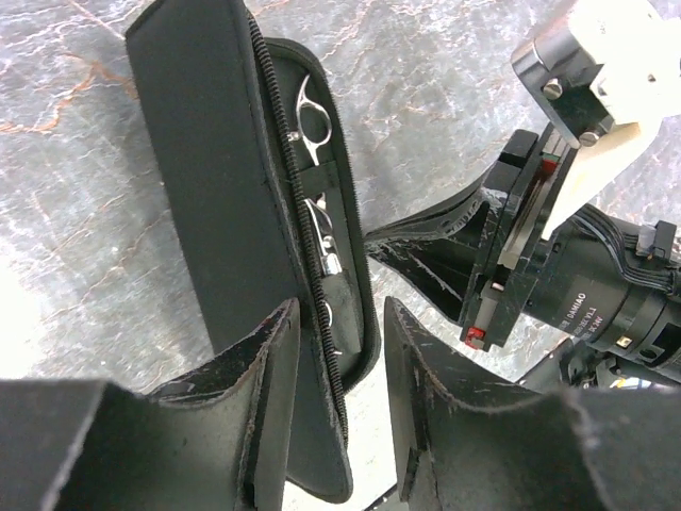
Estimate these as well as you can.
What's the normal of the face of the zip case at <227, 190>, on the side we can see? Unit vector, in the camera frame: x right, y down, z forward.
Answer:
x=-0.65, y=0.27, z=-0.71
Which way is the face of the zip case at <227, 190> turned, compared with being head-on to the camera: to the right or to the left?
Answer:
Left
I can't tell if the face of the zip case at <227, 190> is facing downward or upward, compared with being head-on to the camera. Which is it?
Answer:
Down
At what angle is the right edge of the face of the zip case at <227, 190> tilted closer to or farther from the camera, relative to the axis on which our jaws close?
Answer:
39 degrees closer
